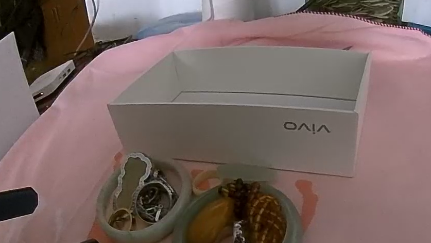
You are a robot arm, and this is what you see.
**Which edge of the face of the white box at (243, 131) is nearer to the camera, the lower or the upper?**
upper

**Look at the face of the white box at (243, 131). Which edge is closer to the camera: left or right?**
right

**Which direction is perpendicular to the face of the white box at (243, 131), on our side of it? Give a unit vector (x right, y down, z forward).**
(-0.43, 0.53, -0.73)

